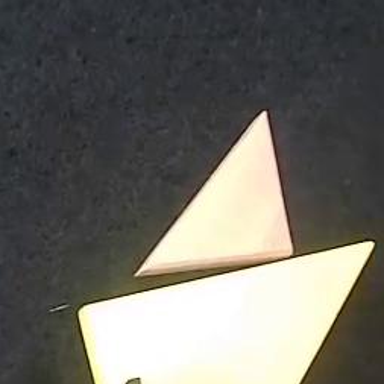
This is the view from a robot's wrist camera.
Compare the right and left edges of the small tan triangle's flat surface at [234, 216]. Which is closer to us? Left.
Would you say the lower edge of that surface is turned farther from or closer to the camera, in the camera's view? Closer.
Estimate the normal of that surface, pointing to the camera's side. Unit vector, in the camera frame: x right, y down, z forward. (0.33, -0.31, -0.89)
